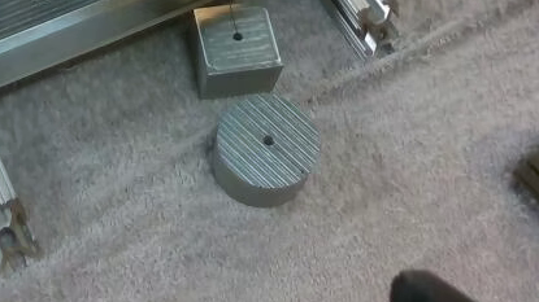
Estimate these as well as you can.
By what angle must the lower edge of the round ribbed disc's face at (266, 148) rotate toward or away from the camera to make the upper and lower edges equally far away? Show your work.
Normal (right, down, forward): x=0.16, y=-0.36, z=-0.92
Result: turn it 22 deg away from the camera
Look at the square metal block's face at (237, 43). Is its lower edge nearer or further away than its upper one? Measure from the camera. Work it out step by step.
Normal (right, down, forward): x=0.17, y=-0.39, z=-0.90
Result: nearer
